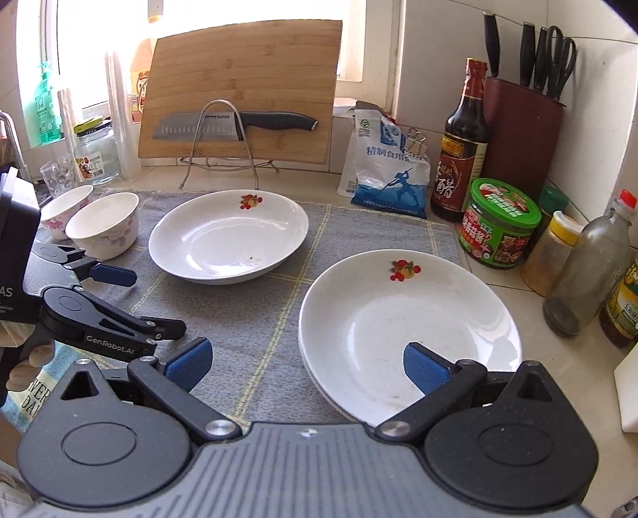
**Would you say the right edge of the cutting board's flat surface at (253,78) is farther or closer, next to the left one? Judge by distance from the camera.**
closer

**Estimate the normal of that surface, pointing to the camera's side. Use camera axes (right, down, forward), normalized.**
[-0.14, 0.24, -0.96]

